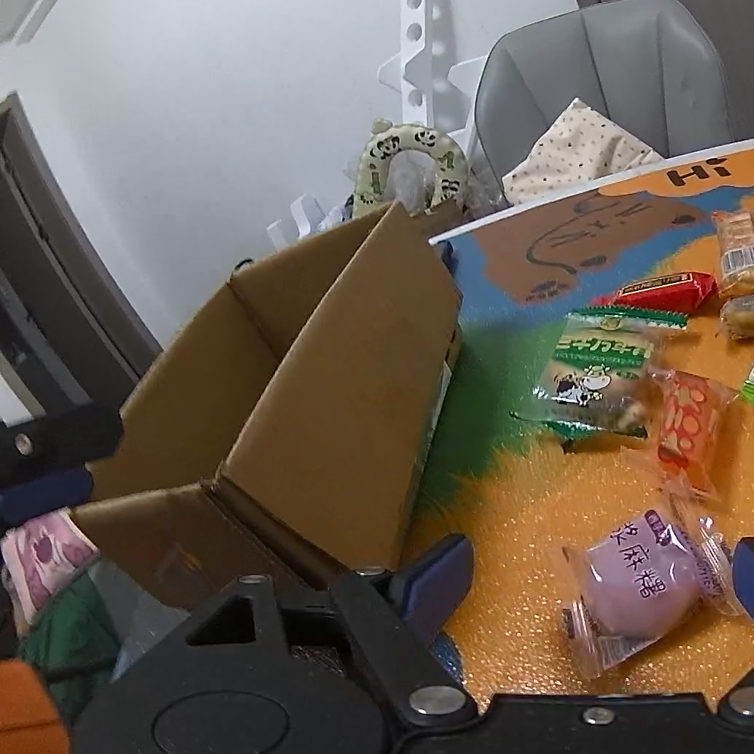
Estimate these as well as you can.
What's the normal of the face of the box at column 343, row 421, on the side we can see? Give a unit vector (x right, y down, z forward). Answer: [0.74, -0.29, -0.61]
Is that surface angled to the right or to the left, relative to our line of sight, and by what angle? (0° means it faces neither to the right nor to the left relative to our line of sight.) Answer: Right by 46 degrees.
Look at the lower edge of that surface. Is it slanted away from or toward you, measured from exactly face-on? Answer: Toward.
